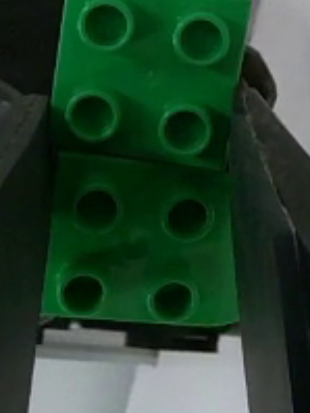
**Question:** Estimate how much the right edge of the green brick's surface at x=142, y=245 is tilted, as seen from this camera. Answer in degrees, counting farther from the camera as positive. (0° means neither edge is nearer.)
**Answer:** 4

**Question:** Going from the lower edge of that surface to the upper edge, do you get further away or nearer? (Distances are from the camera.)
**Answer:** Nearer.

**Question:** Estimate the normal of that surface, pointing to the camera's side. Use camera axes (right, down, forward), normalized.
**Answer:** (0.08, 0.35, -0.93)

